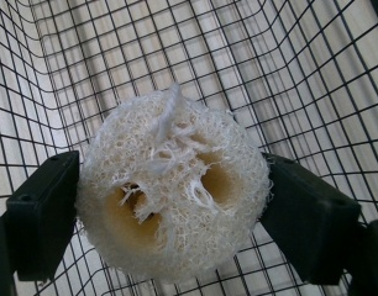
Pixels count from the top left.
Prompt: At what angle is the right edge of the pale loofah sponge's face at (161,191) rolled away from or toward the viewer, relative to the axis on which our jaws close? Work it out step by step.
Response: Normal (right, down, forward): x=0.15, y=0.16, z=-0.98
Line between the fingertips: x=0.98, y=0.01, z=0.18
Result: 2° toward the viewer

